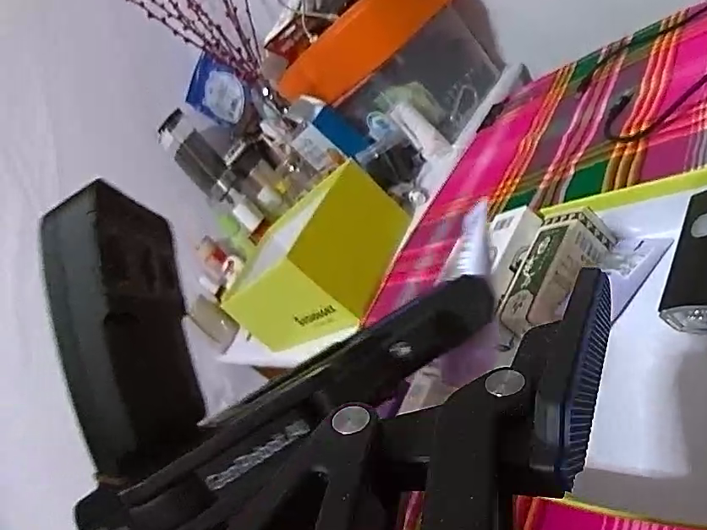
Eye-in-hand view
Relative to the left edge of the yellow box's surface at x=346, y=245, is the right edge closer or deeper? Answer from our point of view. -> deeper
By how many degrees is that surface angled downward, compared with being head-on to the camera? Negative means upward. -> -19
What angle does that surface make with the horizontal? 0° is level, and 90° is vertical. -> 89°
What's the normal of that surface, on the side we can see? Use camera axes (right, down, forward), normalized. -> (0.48, -0.26, -0.84)
